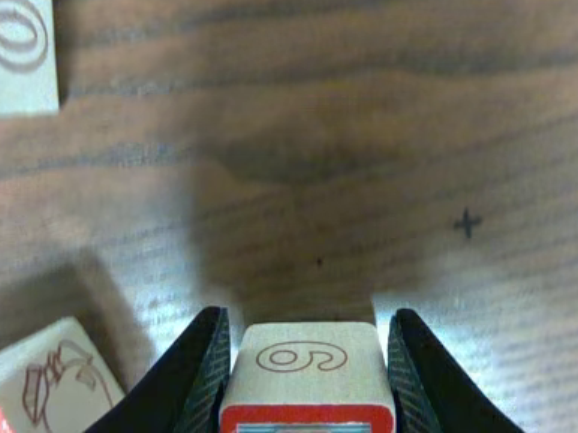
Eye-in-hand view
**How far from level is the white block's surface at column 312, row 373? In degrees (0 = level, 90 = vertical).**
90°

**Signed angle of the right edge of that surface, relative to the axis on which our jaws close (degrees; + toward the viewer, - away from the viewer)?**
2

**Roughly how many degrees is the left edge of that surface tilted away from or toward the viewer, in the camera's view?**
away by 3°

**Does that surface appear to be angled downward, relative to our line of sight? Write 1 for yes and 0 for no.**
0

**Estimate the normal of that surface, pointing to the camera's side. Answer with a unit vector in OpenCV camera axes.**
(-0.04, -0.97, -0.24)

